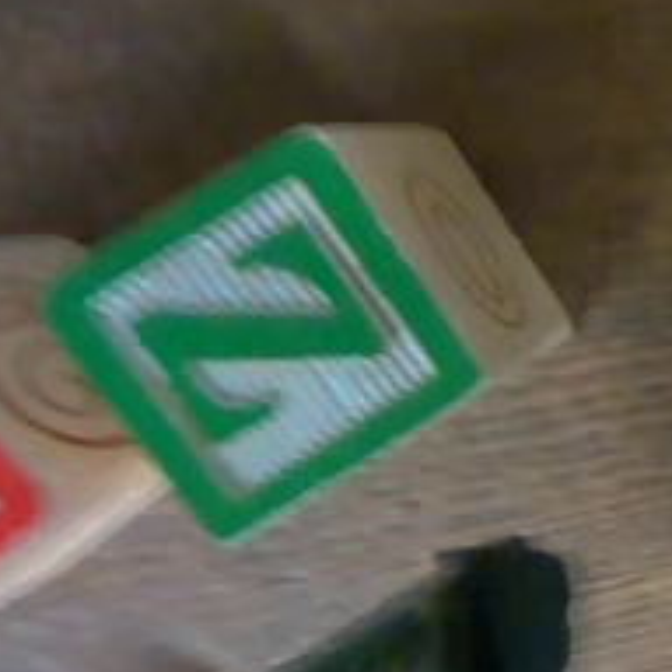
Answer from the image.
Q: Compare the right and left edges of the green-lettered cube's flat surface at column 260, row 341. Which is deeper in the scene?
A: The left edge
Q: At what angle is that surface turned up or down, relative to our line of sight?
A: Down by 10°
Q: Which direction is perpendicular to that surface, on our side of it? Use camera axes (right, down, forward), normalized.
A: (-0.41, 0.15, -0.90)
